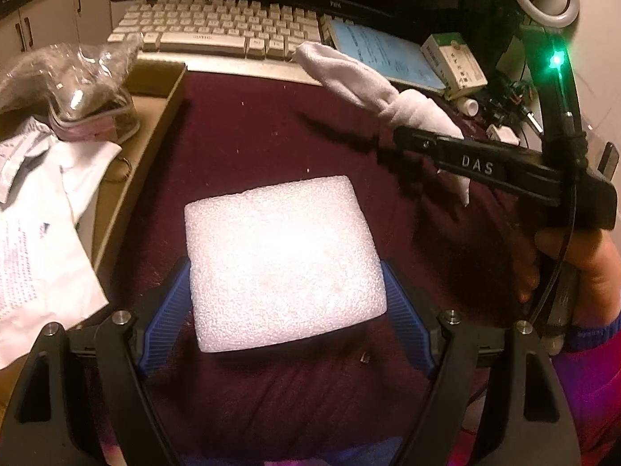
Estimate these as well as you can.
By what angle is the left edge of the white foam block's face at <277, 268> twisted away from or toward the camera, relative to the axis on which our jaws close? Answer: 0 deg
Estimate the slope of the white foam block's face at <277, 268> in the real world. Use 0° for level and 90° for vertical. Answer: 13 deg
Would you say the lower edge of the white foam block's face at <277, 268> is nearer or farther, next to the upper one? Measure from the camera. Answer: nearer
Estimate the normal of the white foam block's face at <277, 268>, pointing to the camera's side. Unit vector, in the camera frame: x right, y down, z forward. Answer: (0.09, -0.37, -0.92)
